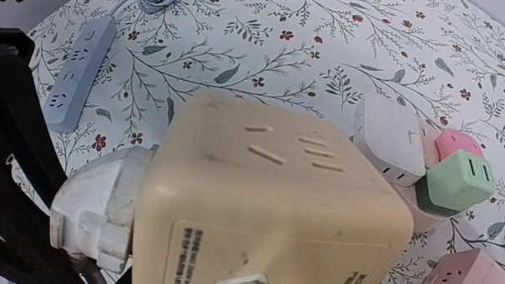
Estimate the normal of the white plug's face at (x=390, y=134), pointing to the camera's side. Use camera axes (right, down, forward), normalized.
x=0.23, y=-0.40, z=-0.89
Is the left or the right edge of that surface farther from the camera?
the right edge
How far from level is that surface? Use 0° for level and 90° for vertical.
17 degrees
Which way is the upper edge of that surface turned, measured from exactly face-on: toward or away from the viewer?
away from the viewer
